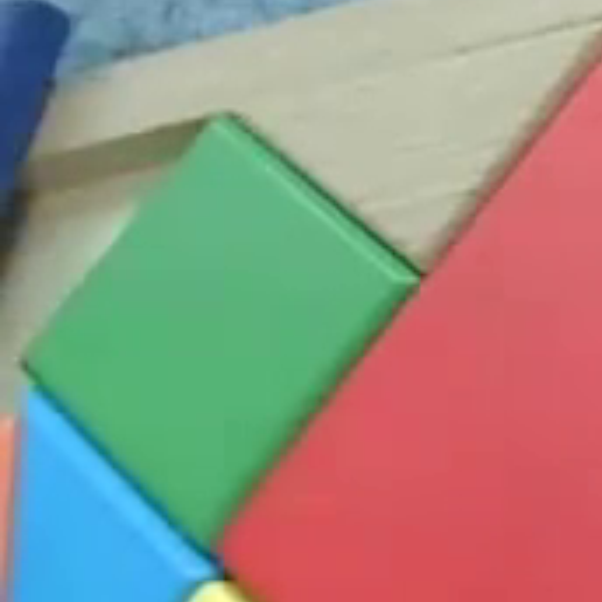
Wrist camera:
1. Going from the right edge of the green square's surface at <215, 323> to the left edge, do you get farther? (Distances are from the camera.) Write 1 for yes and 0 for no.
1
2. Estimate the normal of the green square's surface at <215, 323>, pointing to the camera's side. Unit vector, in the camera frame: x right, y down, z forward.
x=-0.62, y=-0.26, z=-0.74
